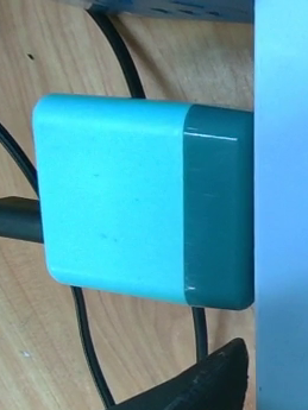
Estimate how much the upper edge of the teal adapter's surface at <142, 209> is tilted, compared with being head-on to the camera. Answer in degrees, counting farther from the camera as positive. -12
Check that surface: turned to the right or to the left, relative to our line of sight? To the left.
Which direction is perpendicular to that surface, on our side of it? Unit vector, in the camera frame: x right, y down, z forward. [-0.48, 0.16, -0.86]
